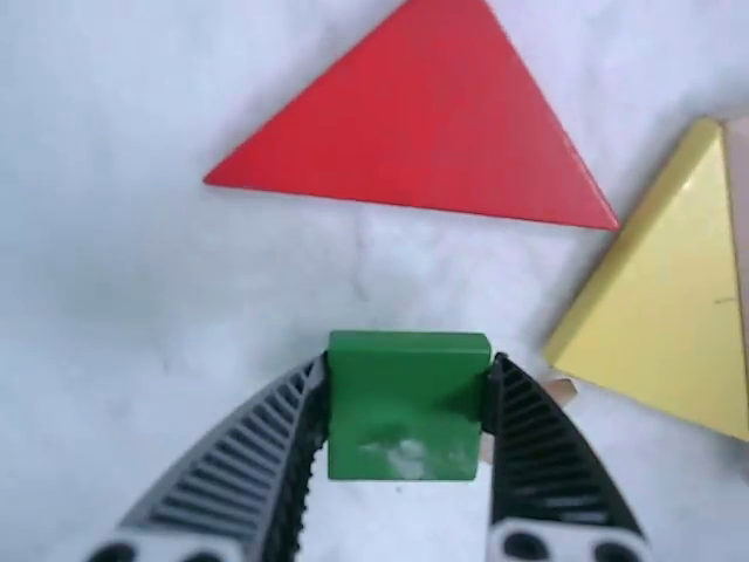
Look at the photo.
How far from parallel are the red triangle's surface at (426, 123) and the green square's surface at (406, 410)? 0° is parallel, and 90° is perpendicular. 2 degrees.
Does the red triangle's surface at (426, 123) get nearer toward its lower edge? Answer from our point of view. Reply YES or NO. NO
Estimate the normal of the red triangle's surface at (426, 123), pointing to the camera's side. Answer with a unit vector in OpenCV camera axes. (-0.01, 0.42, -0.91)
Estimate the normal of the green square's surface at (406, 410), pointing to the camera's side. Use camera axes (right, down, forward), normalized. (0.01, 0.39, -0.92)
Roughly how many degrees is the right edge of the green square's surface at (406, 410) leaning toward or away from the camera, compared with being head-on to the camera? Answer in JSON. {"direction": "away", "degrees": 4}
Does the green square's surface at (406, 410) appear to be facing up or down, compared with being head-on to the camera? Down.
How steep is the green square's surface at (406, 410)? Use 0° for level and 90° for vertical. 4 degrees.
